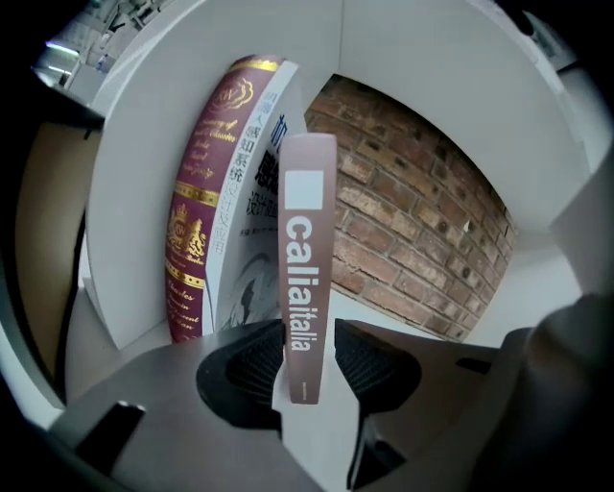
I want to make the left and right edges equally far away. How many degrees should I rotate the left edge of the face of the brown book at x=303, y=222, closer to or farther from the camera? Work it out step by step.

Normal (right, down, forward): x=-0.01, y=0.21, z=-0.98
Result: Turn it closer to the camera by 2 degrees.

